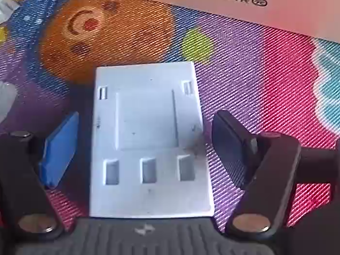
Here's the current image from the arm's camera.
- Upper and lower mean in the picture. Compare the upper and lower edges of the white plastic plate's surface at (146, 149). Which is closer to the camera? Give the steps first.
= Normal (right, down, forward): (0.00, -0.49, -0.87)
Result: Lower
